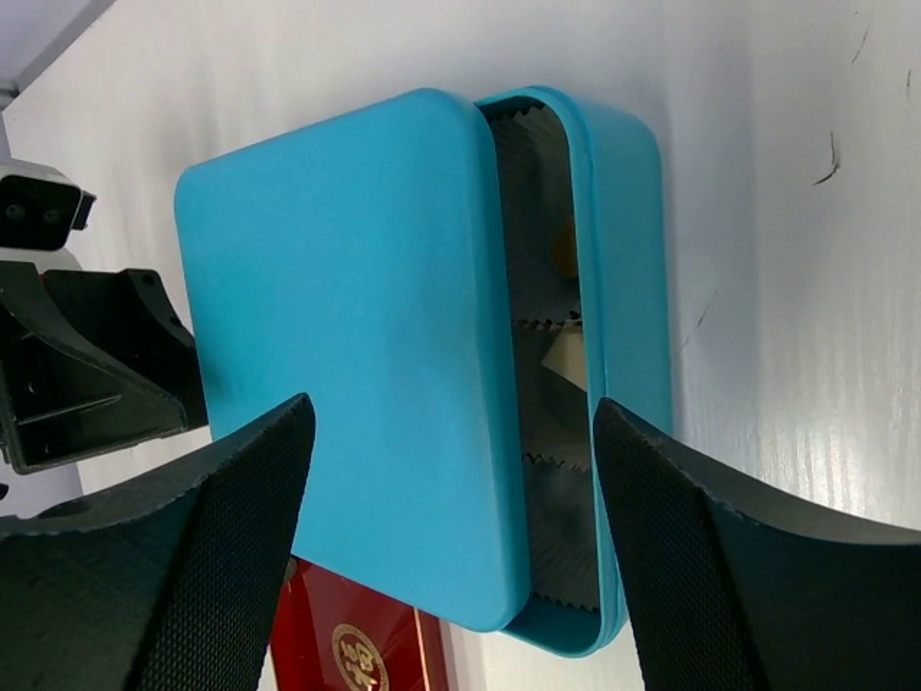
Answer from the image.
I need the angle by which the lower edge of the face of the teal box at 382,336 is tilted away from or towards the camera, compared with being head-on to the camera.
13° away from the camera
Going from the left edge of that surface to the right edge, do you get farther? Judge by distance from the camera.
no
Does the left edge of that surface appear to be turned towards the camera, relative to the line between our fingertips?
no
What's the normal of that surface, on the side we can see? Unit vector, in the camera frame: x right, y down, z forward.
[-0.60, 0.17, -0.78]
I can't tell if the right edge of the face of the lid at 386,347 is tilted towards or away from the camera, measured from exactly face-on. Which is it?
towards the camera
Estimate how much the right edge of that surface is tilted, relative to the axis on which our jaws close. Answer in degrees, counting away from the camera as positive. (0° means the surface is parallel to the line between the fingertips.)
-37
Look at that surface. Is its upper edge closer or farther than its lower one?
closer
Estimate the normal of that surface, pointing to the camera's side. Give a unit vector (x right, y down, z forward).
[-0.61, 0.17, -0.78]
